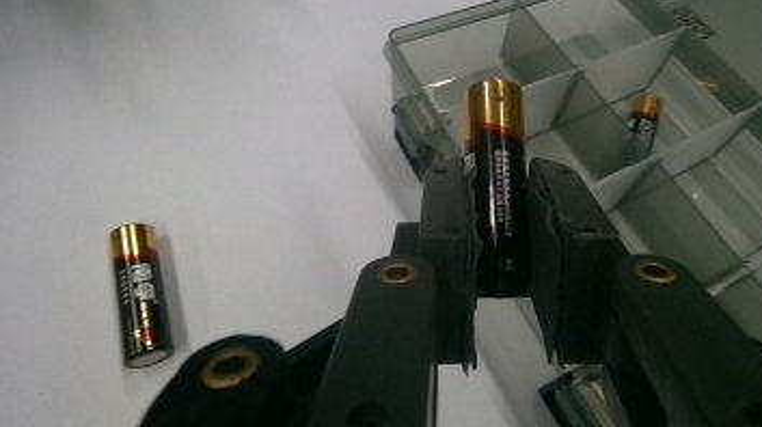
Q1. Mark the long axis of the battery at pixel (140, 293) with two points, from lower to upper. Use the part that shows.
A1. (152, 364) and (130, 224)

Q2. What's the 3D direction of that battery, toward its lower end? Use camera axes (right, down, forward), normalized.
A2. [0.36, 0.85, -0.39]

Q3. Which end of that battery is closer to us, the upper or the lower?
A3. Lower

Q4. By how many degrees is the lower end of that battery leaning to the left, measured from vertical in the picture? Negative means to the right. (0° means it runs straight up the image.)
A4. -9

